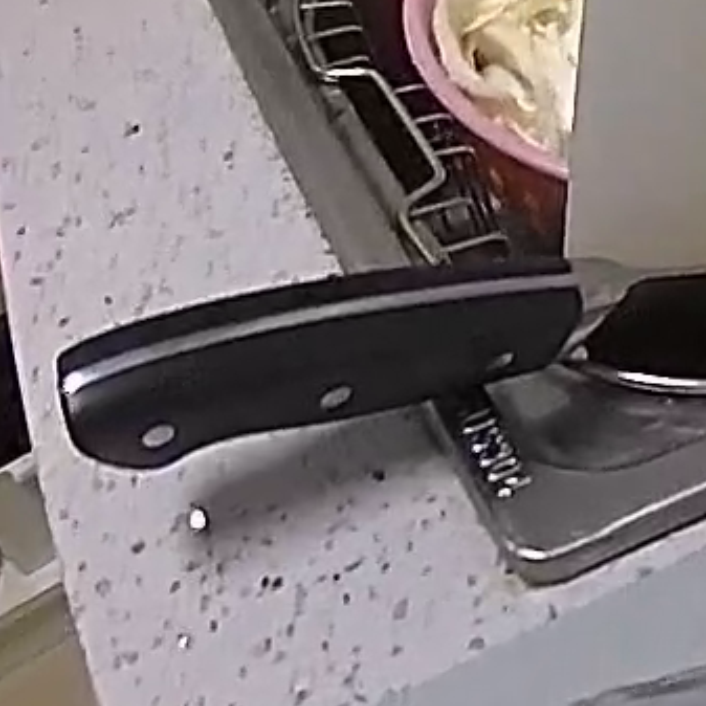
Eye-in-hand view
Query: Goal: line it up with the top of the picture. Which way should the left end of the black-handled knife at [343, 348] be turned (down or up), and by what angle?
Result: turn it 13 degrees up
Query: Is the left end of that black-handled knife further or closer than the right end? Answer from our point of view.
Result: closer
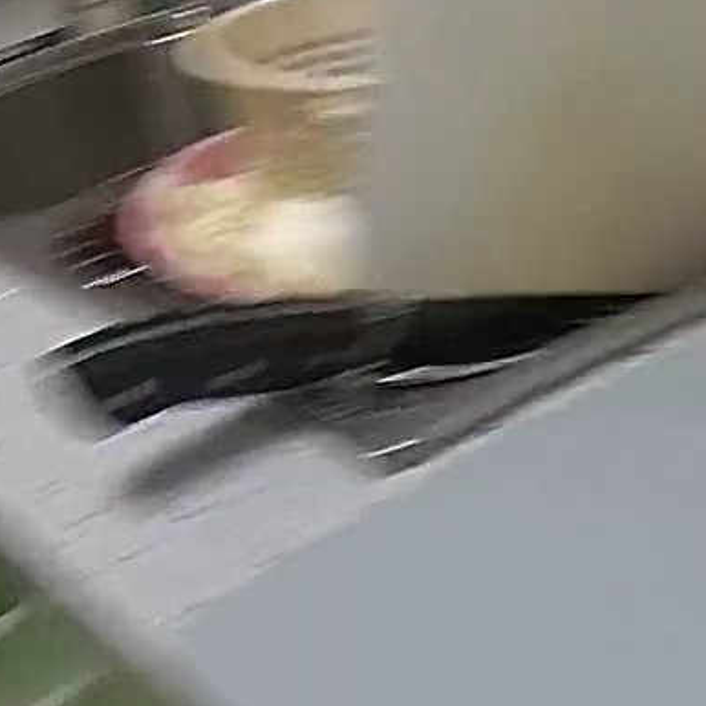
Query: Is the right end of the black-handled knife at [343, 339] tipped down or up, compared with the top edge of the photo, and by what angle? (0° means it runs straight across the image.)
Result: 6 degrees up
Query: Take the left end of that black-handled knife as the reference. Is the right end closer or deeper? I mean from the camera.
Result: deeper
